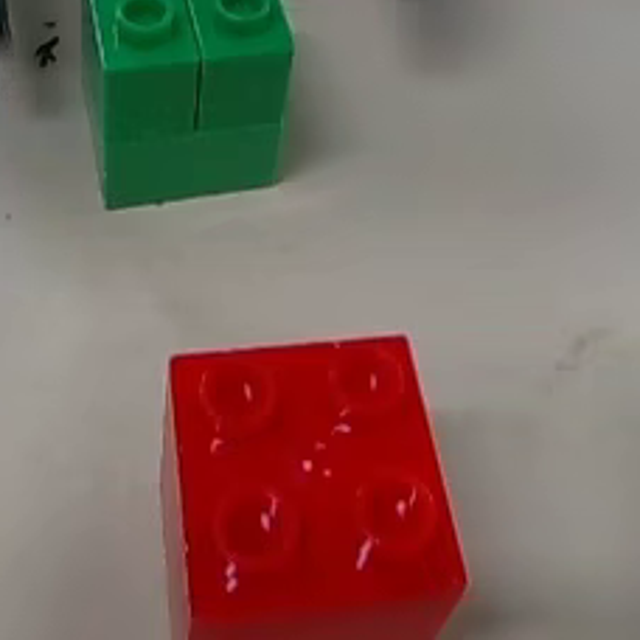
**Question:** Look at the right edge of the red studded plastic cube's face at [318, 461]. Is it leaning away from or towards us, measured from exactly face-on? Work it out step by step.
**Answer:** Normal (right, down, forward): (0.16, -0.45, -0.88)
Result: Away

